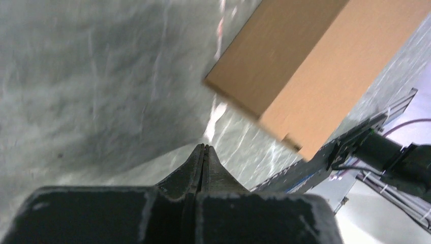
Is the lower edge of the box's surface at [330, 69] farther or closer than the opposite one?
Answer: farther
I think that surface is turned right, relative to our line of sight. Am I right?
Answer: yes
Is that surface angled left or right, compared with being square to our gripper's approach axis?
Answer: right
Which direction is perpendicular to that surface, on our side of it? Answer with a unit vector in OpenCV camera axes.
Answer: (0.56, 0.48, -0.67)
